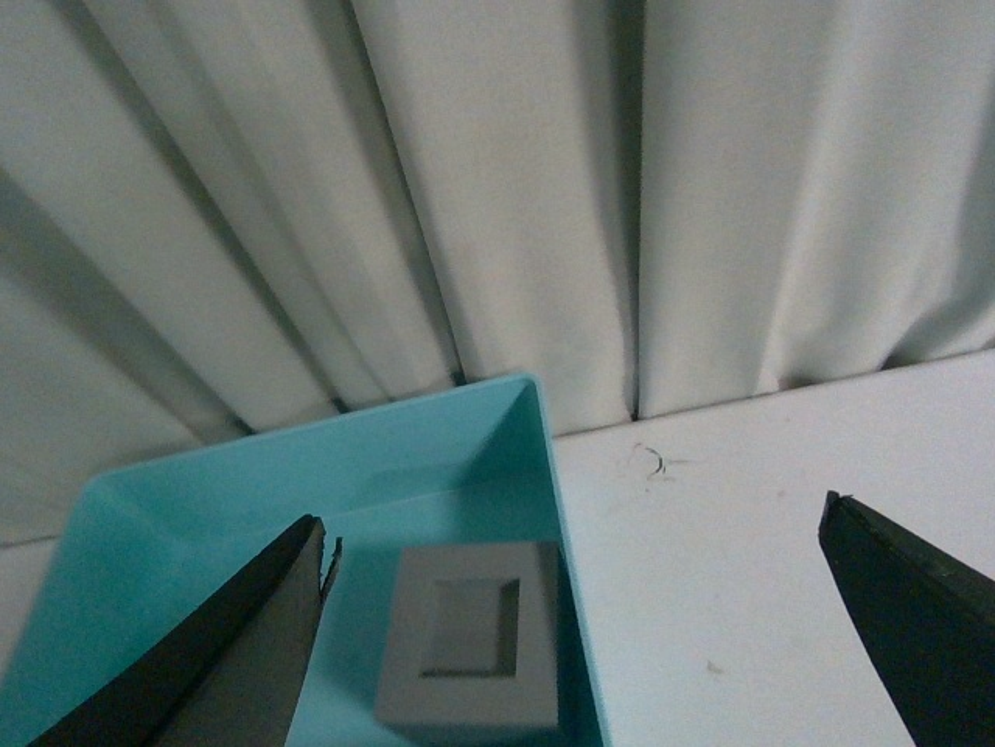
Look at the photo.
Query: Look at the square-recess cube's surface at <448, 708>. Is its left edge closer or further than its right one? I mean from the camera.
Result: further
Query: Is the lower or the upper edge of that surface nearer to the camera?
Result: lower
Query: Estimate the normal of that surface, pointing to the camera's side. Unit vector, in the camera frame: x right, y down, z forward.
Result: x=-0.22, y=-0.66, z=-0.72
